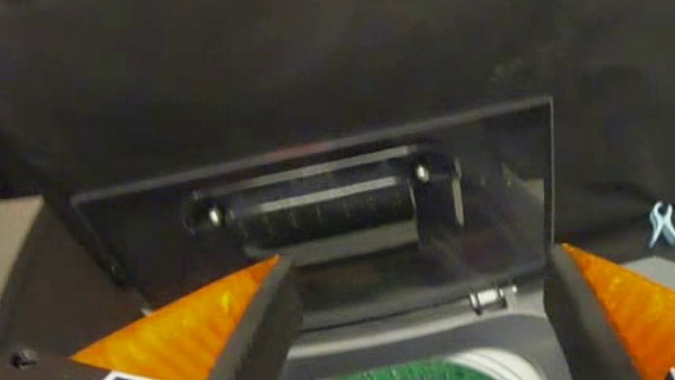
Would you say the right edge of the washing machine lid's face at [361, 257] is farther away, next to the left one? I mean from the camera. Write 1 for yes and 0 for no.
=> 1
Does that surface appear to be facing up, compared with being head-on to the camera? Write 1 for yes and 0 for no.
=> 0
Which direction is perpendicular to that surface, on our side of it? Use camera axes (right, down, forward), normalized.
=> x=0.08, y=0.61, z=-0.79
